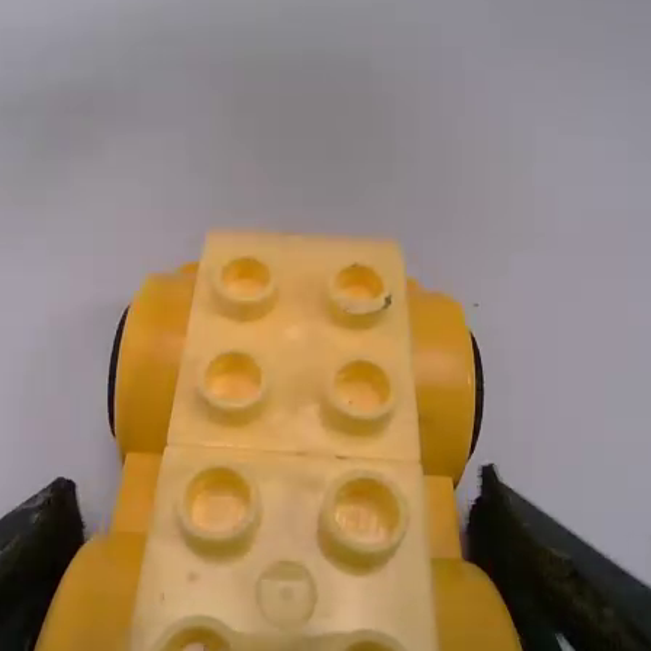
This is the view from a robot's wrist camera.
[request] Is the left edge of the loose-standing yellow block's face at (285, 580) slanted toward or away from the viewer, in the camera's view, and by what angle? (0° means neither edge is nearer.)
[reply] 3 degrees toward the viewer
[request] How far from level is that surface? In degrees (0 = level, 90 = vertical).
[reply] 0 degrees
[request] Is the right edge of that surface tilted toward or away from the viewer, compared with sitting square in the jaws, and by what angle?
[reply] 2 degrees away from the viewer
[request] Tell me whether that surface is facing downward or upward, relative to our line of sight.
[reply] upward
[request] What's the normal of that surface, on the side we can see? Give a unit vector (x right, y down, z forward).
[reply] (0.10, -0.59, -0.80)
